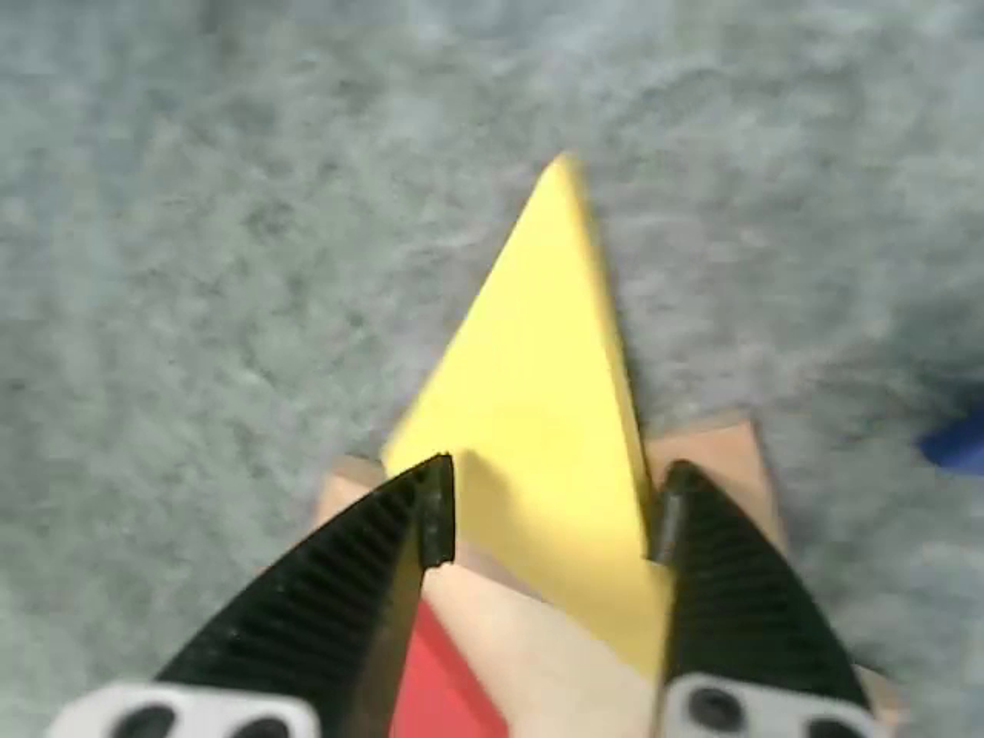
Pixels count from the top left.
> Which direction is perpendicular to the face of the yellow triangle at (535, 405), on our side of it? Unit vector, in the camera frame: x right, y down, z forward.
x=-0.36, y=0.38, z=-0.85
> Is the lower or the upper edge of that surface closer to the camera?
upper
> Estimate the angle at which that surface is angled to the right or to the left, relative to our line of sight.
left by 20 degrees
